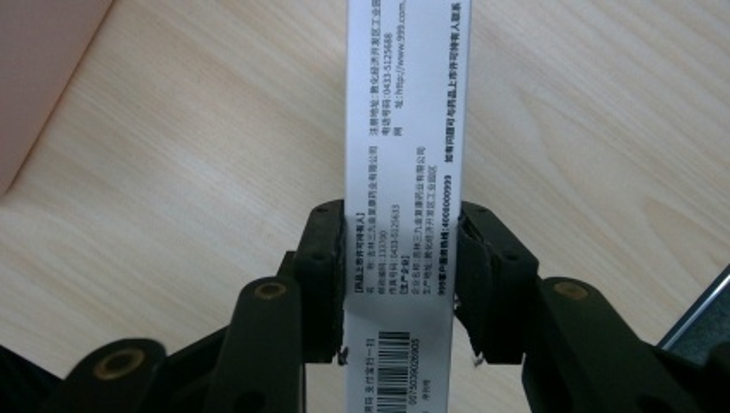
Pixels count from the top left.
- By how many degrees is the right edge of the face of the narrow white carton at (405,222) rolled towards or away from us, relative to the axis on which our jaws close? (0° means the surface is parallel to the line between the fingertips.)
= 1° towards us
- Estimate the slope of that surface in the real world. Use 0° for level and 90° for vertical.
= 3°
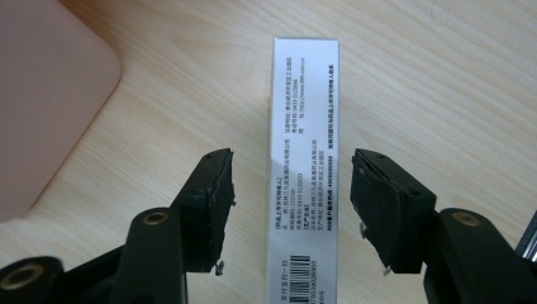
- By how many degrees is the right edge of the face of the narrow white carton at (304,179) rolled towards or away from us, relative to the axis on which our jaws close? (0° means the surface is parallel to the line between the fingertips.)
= 0°
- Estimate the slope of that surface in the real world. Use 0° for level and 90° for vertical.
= 1°
